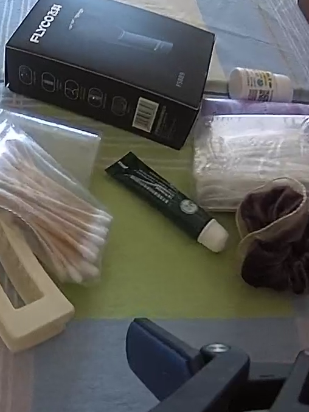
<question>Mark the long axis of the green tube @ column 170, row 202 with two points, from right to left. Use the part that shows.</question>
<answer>column 225, row 248 and column 113, row 158</answer>
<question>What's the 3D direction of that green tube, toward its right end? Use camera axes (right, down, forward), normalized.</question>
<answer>[0.74, 0.59, -0.32]</answer>
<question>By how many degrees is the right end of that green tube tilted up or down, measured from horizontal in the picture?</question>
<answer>39 degrees down</answer>
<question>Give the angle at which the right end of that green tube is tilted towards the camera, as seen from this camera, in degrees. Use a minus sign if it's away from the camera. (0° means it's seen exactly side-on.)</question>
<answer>18</answer>
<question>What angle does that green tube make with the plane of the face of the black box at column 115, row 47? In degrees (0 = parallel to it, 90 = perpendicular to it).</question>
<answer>9 degrees</answer>
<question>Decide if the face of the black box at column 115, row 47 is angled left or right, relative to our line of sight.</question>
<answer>Right</answer>
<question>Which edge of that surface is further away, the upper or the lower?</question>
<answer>Upper</answer>
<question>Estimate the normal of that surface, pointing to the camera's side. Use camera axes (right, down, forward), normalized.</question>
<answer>[0.22, -0.47, -0.85]</answer>
